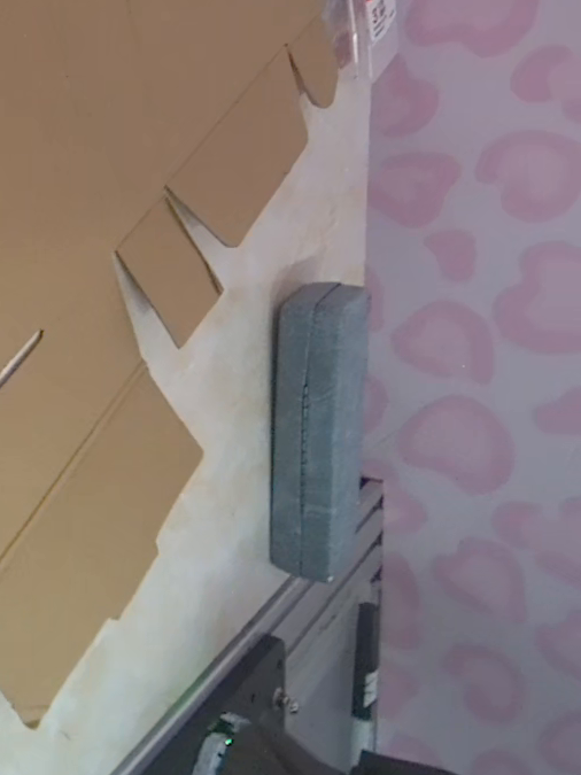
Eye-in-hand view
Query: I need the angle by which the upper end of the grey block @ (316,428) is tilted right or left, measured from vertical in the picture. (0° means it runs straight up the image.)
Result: right by 2°
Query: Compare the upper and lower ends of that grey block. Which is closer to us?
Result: upper
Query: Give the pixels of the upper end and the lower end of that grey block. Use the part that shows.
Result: (322,282) and (310,578)
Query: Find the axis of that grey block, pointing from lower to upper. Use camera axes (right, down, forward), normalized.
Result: [0.04, -0.95, -0.30]
